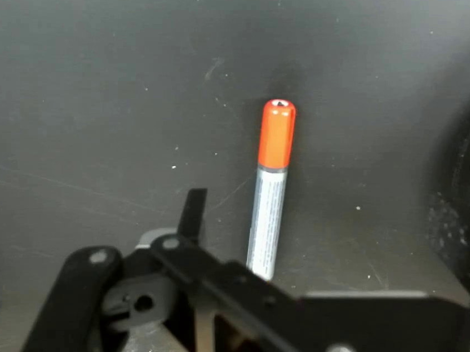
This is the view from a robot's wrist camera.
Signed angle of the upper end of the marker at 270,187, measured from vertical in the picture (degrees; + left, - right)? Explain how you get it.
Ends: upper 281,99; lower 258,279
Result: -7
